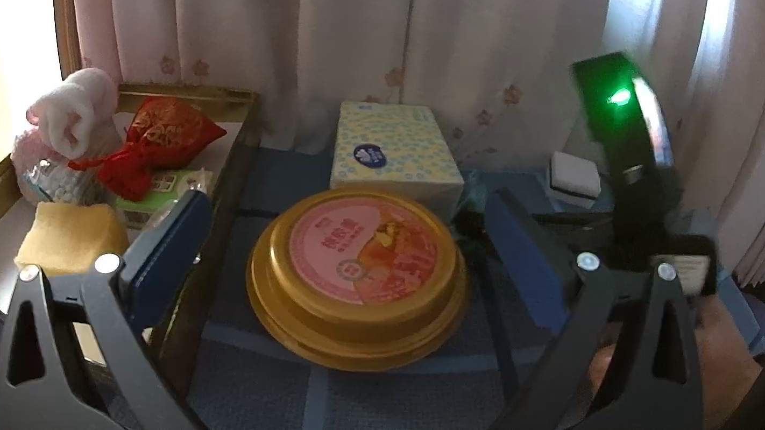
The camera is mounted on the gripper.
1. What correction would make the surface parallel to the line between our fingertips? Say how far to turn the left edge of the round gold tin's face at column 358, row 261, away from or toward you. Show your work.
Normal (right, down, forward): x=0.15, y=-0.72, z=-0.67
Line between the fingertips: x=0.99, y=-0.02, z=0.12
Result: turn it 5 degrees away from me
